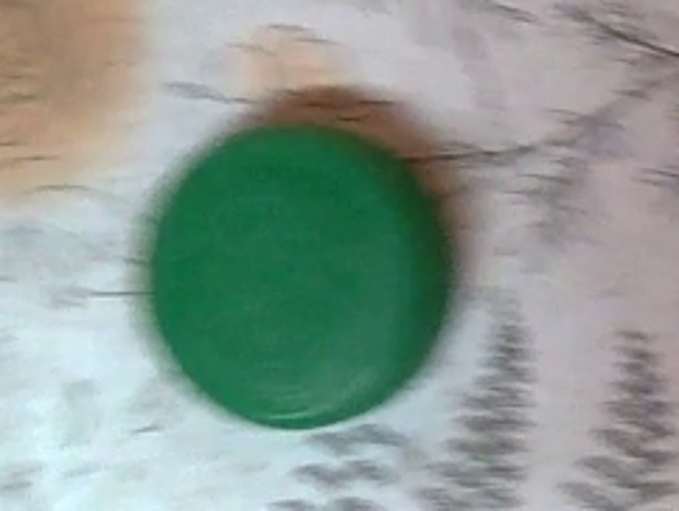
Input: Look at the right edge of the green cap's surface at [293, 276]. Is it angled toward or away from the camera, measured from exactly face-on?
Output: toward
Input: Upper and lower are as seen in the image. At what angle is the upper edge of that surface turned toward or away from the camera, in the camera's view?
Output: 4° toward
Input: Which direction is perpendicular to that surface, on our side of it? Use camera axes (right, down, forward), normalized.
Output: (-0.44, 0.05, -0.89)
